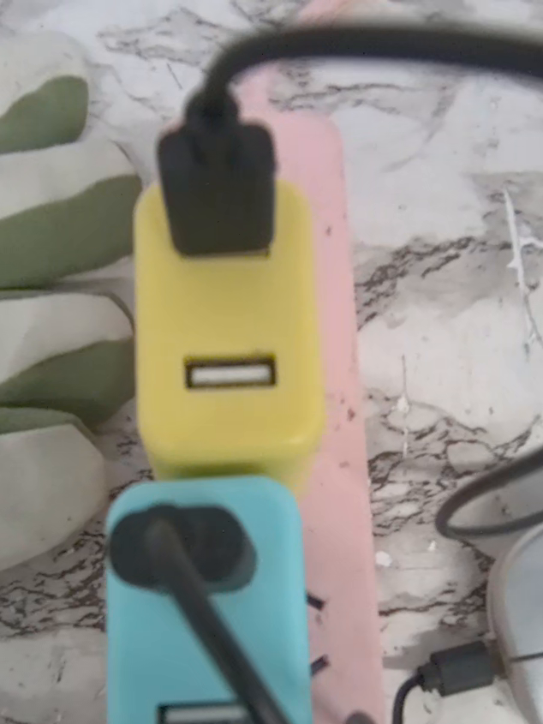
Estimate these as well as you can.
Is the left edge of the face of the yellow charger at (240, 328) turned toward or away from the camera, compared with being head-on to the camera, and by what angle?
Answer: toward the camera by 1 degree
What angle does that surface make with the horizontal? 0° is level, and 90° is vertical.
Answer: 2 degrees
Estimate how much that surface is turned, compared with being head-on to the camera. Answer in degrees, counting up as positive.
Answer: 26
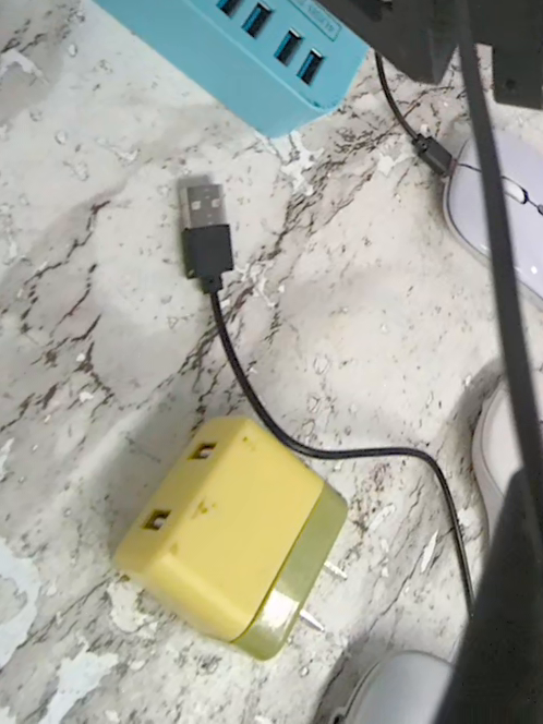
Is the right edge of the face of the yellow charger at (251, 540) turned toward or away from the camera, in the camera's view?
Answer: away from the camera
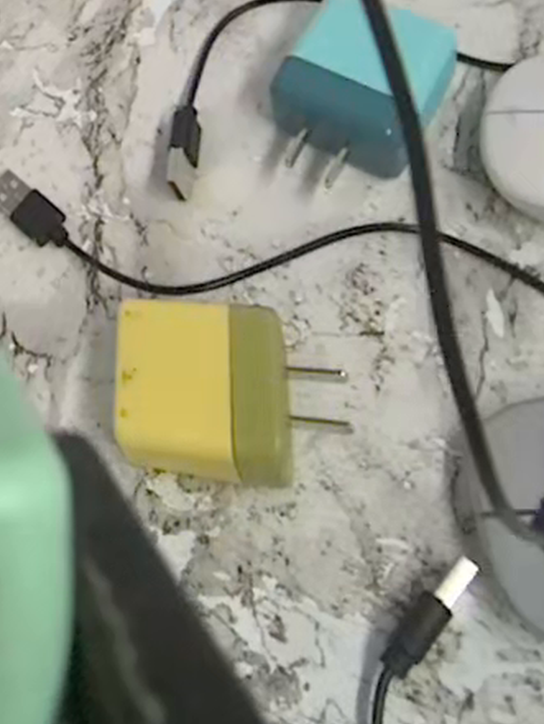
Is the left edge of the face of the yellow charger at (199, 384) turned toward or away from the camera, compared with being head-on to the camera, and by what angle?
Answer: away from the camera by 6 degrees
